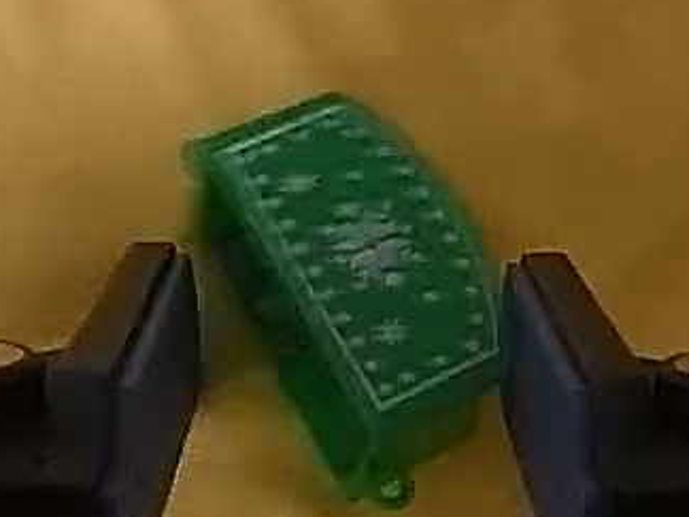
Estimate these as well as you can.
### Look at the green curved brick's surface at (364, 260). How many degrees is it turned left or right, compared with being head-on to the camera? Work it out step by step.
Normal (right, down, forward): [0.15, -0.41, -0.90]
Result: Right by 10 degrees.

